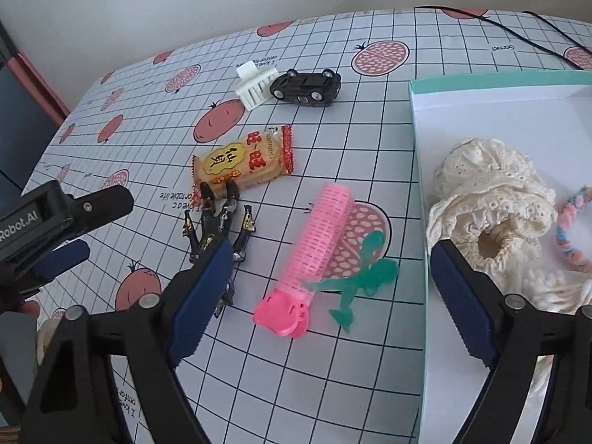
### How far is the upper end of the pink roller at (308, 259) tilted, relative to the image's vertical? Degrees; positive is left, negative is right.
-25

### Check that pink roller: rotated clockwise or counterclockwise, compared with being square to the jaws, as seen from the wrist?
clockwise

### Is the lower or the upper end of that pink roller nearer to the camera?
the lower end

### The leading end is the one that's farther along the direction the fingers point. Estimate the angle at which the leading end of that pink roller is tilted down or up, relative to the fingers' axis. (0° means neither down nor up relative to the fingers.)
42 degrees up

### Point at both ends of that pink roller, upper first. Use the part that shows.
(343, 186) and (273, 332)

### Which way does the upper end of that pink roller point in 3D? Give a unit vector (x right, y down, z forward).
(0.44, -0.85, 0.29)

